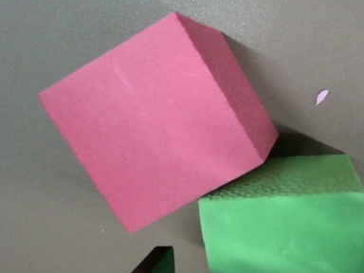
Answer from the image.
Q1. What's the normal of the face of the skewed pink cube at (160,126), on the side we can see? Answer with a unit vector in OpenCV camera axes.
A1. x=-0.32, y=0.17, z=-0.93

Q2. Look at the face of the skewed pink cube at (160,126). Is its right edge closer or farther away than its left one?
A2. Closer.

